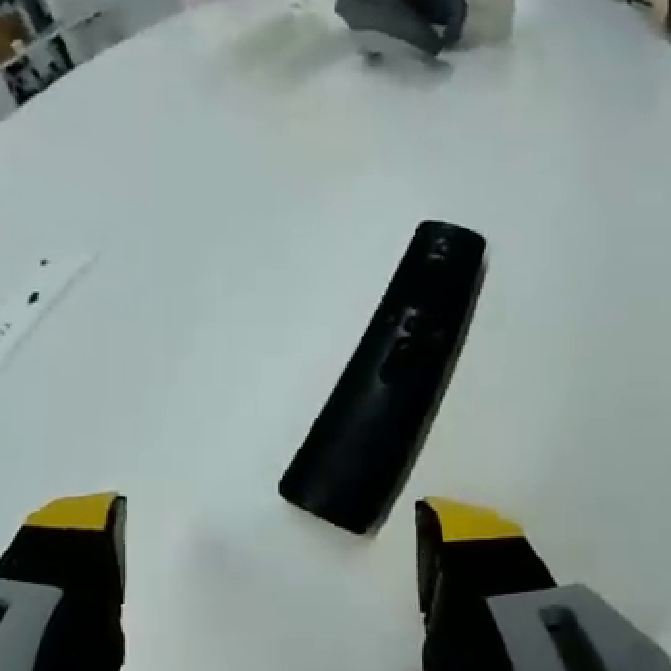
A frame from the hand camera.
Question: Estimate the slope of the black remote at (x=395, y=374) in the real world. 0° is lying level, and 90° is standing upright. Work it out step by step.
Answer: Ends: upper (x=455, y=224); lower (x=321, y=518)
Axis, lower to upper (right, down, forward): x=0.44, y=-0.80, z=0.40
Up: x=-0.07, y=-0.52, z=-0.85
Result: 2°

